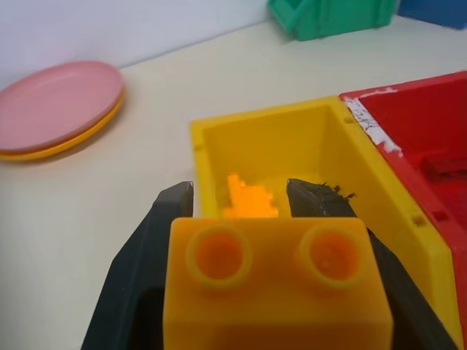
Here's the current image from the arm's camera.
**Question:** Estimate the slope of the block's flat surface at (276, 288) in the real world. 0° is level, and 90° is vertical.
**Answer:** 18 deg.

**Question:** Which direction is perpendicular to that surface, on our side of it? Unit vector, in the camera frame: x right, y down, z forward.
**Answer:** x=0.04, y=-0.44, z=-0.90

